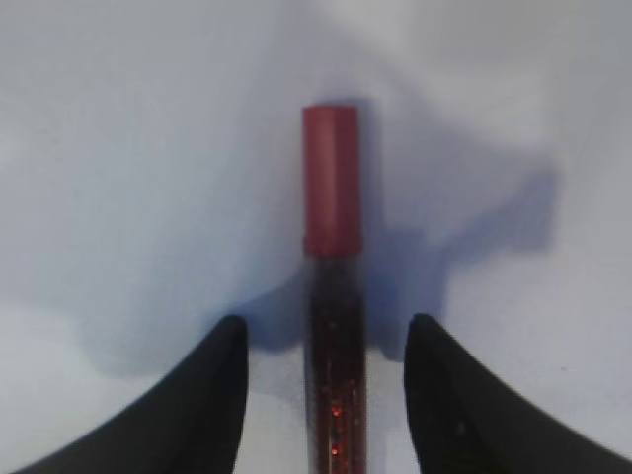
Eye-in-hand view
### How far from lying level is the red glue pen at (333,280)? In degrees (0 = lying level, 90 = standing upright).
2°

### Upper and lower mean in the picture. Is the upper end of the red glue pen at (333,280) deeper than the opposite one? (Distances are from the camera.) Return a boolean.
false

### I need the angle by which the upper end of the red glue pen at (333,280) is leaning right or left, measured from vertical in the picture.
2° left

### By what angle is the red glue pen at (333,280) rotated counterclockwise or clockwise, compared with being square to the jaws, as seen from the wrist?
3° counterclockwise

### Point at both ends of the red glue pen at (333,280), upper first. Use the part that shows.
(328,105) and (340,473)

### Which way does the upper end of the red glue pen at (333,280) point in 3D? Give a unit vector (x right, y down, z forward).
(-0.04, -0.97, -0.23)

